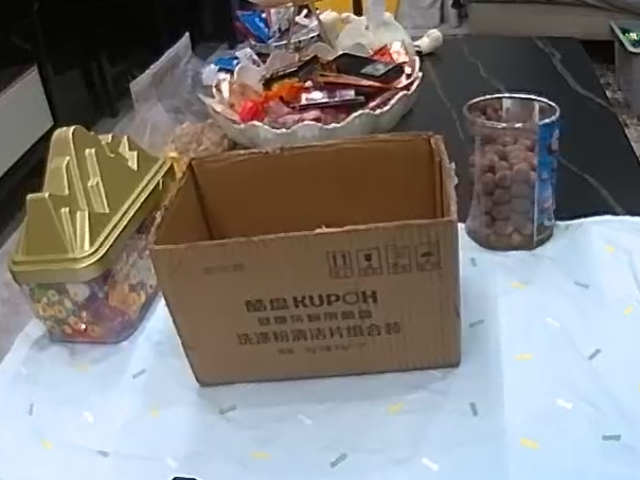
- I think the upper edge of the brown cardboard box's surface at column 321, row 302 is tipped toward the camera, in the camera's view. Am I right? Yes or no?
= Yes
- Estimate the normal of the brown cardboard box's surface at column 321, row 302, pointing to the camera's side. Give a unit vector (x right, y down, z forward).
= x=-0.07, y=0.58, z=-0.81
